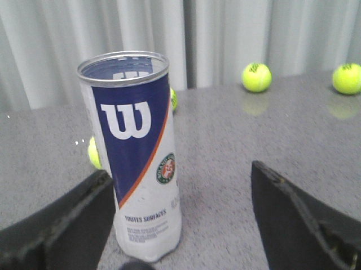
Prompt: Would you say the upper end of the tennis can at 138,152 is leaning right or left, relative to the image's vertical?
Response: Left.

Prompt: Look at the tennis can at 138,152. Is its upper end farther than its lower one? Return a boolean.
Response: False

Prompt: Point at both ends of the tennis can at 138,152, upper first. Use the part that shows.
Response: 122,51 and 154,261

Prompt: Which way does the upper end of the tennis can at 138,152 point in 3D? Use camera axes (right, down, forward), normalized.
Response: [-0.05, -0.85, -0.52]

